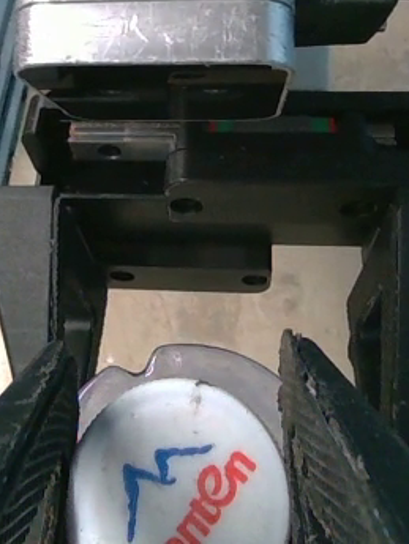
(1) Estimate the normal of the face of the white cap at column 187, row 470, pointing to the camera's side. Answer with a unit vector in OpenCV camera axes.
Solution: [-0.03, -0.31, -0.95]
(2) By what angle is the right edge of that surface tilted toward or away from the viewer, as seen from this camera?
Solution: Toward by 3°
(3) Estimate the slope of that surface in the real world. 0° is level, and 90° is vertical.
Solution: 8°
